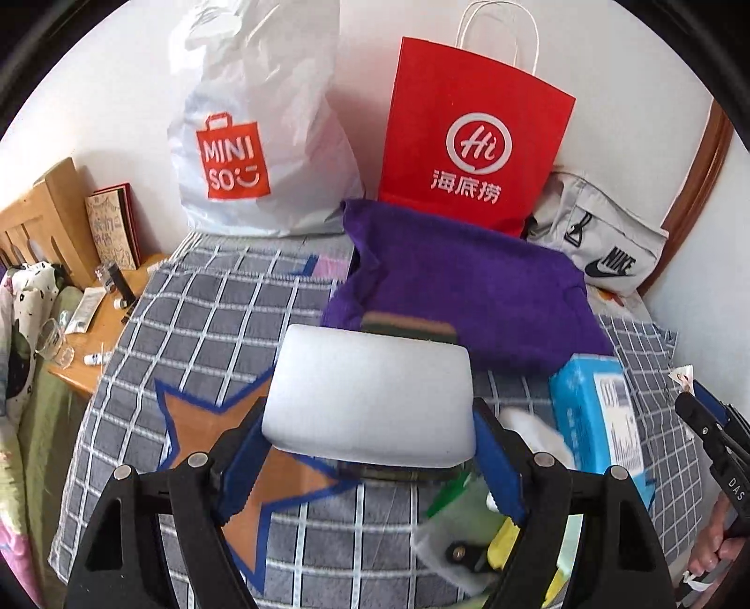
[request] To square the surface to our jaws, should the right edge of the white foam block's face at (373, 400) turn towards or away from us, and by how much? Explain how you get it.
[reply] Normal (right, down, forward): [0.12, -0.59, -0.80]
Line between the fingertips: [1.00, 0.01, 0.03]
Result: Turn it 5° towards us
